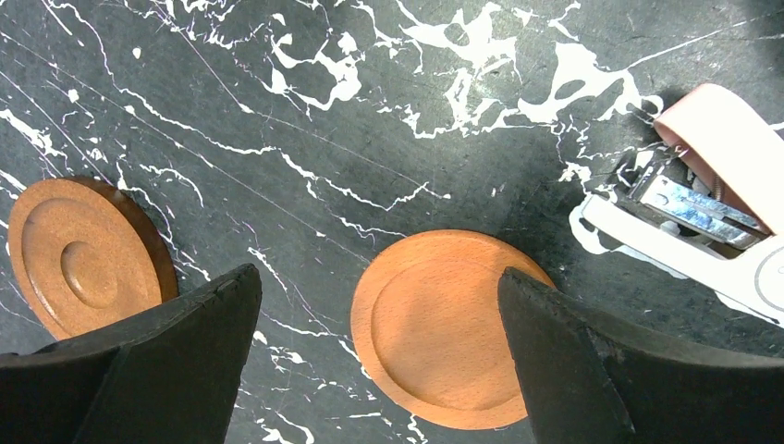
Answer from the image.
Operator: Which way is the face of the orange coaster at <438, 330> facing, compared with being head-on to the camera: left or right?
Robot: Left.
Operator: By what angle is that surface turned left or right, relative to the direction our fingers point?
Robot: Left by 19 deg.
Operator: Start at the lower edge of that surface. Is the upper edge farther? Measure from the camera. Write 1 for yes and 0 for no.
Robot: 0
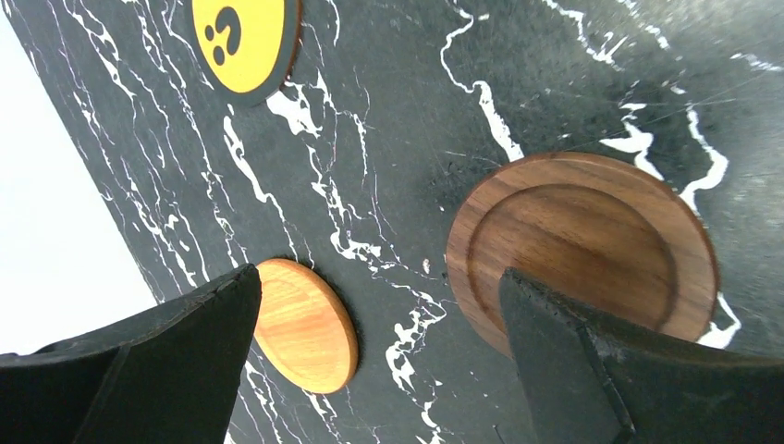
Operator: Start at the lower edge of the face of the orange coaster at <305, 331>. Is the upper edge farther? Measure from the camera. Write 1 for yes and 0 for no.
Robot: 0
